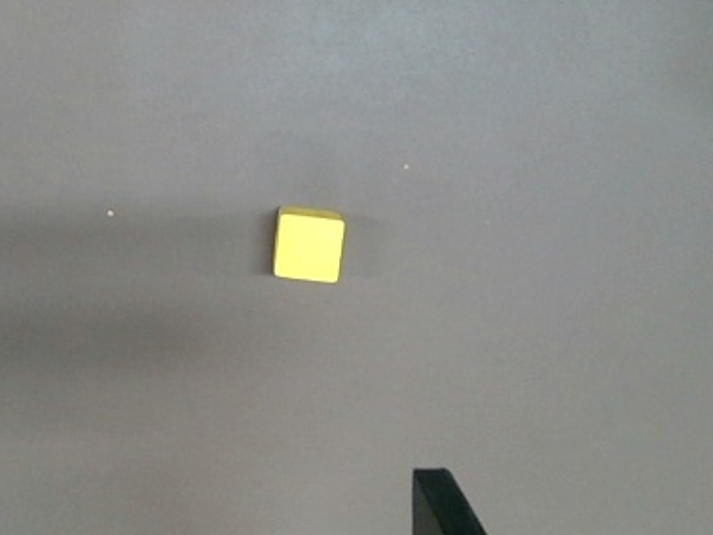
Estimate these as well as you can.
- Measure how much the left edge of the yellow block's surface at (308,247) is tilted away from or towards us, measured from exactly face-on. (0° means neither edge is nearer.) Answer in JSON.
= {"direction": "none", "degrees": 0}
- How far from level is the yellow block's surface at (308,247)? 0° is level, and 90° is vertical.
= 3 degrees
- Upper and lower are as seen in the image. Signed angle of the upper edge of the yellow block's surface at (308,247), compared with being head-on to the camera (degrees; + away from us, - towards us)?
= -11
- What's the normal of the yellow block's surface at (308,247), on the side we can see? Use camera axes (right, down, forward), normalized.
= (0.06, 0.22, -0.97)
